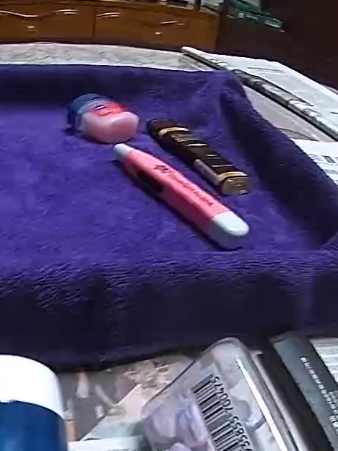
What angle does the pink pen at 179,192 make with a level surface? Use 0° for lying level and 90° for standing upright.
1°.

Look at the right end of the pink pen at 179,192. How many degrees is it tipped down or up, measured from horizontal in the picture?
37° down.

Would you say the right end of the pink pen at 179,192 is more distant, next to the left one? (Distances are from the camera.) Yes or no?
No.

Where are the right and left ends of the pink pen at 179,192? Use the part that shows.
241,242 and 113,147

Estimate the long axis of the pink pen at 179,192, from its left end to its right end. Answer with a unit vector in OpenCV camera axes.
(0.68, 0.55, -0.48)

